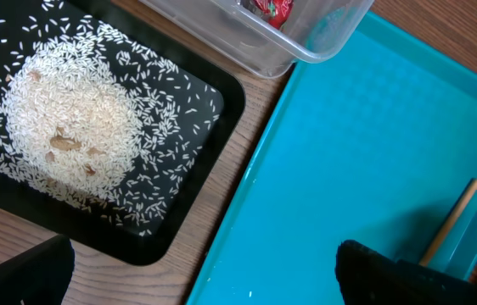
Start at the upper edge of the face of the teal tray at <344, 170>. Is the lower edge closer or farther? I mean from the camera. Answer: farther
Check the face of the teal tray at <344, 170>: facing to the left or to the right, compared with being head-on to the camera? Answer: to the right
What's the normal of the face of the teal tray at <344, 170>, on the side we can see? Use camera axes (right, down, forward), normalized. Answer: x=0.25, y=0.13, z=-0.96
